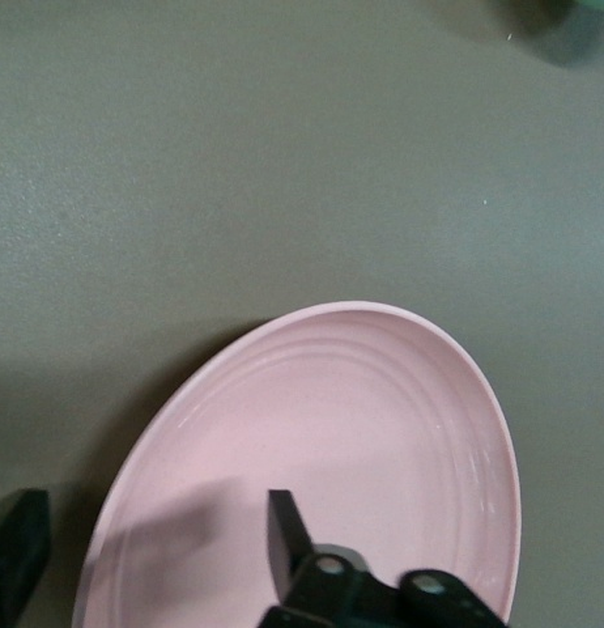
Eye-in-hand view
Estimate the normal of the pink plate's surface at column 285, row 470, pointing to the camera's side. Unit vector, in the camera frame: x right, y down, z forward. [0.61, 0.03, -0.79]
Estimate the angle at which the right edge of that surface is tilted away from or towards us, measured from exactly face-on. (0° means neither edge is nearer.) Away by 37°
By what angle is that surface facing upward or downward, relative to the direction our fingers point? Up by 2°
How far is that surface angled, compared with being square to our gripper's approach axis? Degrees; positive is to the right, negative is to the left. 25
